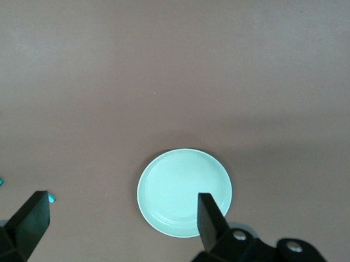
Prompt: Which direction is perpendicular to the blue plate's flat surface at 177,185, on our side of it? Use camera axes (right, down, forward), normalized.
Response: x=0.11, y=0.21, z=-0.97

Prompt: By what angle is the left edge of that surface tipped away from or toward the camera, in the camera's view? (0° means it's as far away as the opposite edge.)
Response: 7° toward the camera

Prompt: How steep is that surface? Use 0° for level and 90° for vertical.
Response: 1°

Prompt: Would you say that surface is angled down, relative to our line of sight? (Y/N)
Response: Y

